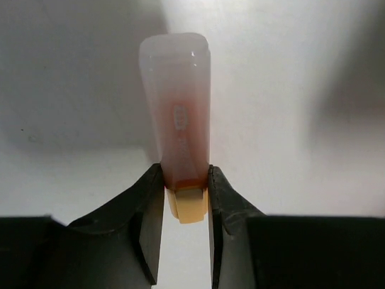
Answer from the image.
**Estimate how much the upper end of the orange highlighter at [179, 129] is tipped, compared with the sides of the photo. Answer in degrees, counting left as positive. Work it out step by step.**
Ends: upper [166, 34]; lower [193, 222]
Result: 8

